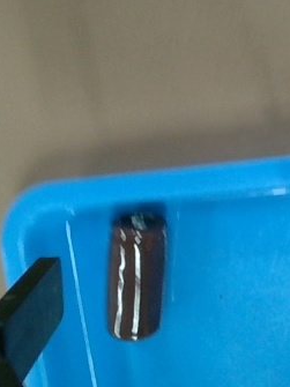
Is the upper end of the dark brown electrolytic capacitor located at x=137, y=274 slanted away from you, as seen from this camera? no
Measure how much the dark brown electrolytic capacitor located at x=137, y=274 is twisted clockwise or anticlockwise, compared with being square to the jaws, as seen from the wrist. clockwise by 5 degrees
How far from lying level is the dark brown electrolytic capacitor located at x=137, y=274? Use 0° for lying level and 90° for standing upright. 3 degrees
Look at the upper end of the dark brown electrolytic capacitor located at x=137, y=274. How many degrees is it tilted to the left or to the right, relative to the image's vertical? right by 3 degrees
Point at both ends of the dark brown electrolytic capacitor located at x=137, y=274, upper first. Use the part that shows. x=140, y=214 and x=133, y=339
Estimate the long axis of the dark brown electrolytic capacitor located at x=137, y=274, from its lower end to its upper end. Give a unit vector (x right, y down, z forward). (0.04, -0.97, -0.22)
